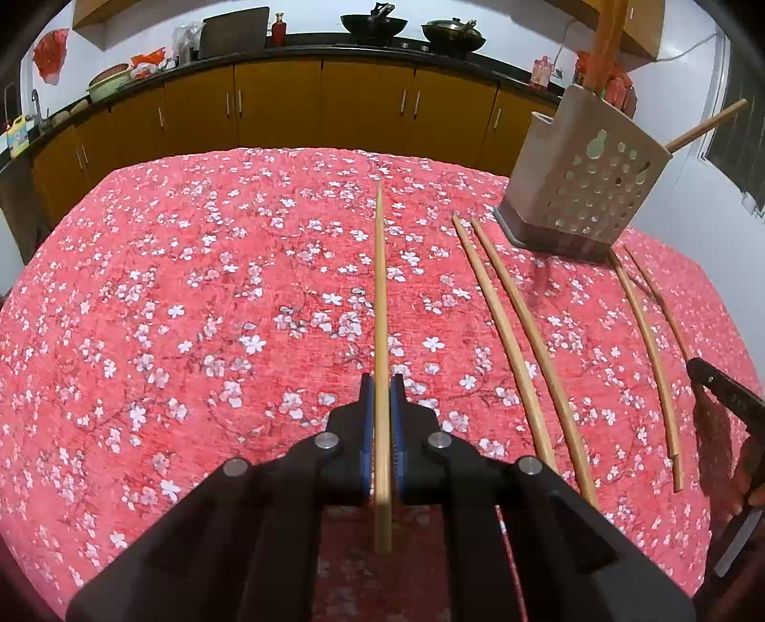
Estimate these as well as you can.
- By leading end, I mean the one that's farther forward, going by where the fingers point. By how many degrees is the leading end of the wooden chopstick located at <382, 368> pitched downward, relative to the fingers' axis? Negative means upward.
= -31
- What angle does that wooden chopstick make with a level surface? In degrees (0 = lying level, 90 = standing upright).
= 5°
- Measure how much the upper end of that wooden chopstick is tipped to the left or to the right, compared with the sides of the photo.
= to the left by 1°
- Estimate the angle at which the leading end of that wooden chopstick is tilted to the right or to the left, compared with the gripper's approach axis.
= 0°
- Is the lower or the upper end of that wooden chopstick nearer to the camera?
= the lower end
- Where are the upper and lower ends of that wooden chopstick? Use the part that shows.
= <379, 180> and <384, 552>
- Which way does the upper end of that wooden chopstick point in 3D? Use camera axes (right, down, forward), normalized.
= x=-0.01, y=-0.72, z=0.69
